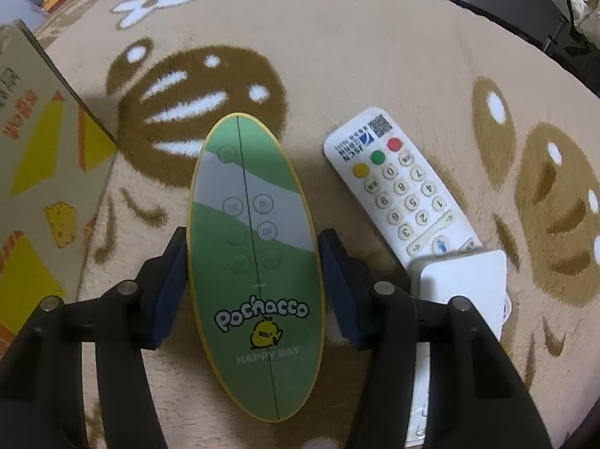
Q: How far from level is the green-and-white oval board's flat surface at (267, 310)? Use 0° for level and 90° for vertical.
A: 11°
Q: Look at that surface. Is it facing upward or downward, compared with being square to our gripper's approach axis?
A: up
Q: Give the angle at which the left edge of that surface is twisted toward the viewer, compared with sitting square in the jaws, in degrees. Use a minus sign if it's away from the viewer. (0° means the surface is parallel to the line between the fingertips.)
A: 2
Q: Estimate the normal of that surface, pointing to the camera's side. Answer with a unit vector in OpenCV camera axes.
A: [0.20, -0.13, -0.97]
